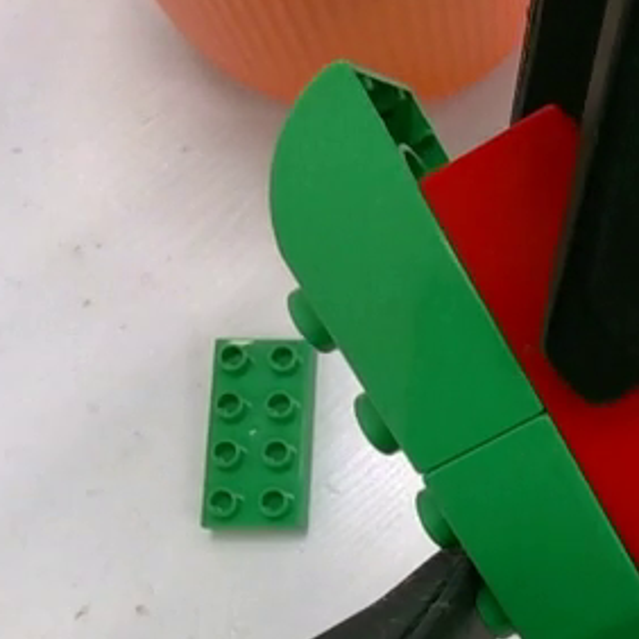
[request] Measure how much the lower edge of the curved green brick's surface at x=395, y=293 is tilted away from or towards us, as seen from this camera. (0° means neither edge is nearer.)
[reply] 7 degrees away
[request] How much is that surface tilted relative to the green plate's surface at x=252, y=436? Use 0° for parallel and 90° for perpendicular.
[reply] 32 degrees
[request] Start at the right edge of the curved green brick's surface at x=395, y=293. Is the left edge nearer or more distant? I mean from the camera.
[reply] more distant
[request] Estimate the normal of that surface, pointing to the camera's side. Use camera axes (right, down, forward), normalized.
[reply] x=-0.39, y=0.15, z=-0.91
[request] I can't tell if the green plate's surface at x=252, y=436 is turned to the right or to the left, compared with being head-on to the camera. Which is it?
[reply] left
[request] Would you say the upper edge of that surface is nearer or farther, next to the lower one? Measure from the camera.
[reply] farther
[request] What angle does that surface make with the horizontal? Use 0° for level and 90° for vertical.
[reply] 2 degrees
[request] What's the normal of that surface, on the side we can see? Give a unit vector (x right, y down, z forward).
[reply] x=-0.21, y=-0.37, z=-0.91
